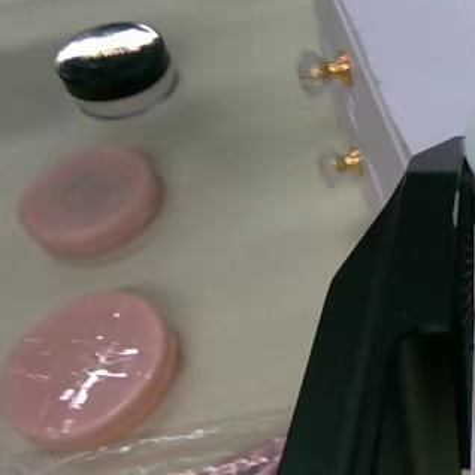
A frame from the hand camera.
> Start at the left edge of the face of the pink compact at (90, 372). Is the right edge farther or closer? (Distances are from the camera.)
Closer.
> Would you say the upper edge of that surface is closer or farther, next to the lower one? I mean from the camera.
Farther.
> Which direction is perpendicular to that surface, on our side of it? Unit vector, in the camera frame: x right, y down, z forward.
x=-0.26, y=-0.50, z=-0.83
